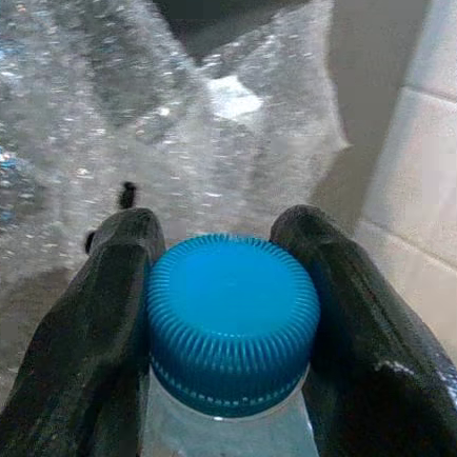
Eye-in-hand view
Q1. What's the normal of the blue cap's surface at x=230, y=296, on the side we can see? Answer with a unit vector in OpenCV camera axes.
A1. (0.07, -0.78, -0.62)

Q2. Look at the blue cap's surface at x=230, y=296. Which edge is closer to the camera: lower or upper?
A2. the lower edge

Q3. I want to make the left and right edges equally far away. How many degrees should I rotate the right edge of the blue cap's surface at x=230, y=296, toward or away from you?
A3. turn it 6° toward me

